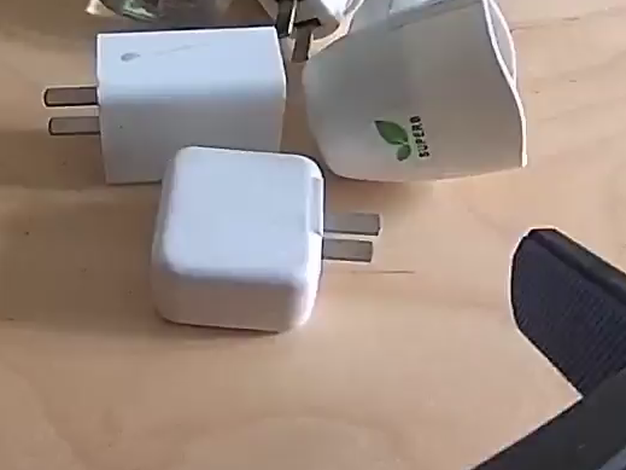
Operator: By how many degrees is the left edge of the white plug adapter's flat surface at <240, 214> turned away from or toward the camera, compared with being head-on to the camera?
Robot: 1 deg toward
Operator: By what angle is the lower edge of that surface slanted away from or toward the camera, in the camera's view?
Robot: 34 deg toward
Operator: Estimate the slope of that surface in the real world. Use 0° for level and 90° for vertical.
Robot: 2 deg
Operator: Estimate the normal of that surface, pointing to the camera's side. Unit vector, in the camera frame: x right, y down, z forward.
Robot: (0.08, -0.54, -0.84)
